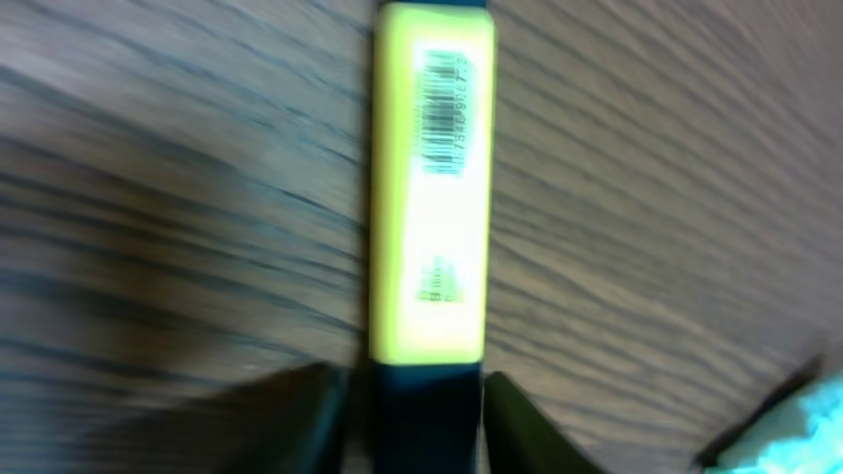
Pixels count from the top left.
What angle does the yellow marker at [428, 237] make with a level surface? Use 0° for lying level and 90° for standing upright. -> 0°
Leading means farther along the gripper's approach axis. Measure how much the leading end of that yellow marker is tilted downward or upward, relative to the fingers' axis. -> 70° up
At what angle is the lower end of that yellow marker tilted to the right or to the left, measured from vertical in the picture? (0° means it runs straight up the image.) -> 1° left
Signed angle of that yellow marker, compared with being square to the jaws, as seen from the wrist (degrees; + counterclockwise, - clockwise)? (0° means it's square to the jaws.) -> 0
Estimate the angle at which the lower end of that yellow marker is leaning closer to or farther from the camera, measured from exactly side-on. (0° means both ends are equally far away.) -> 6° farther
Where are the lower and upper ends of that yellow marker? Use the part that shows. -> [425, 473] and [431, 2]
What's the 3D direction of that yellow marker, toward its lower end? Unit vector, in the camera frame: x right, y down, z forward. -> [-0.01, 1.00, 0.07]
